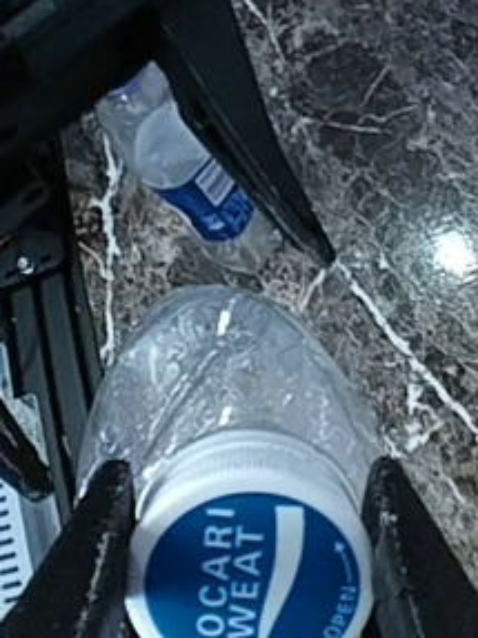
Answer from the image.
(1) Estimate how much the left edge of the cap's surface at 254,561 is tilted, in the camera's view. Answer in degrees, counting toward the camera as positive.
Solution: 4
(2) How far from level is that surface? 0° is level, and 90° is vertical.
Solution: 30 degrees
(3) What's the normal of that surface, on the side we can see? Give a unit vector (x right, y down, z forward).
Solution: x=0.05, y=0.03, z=-1.00
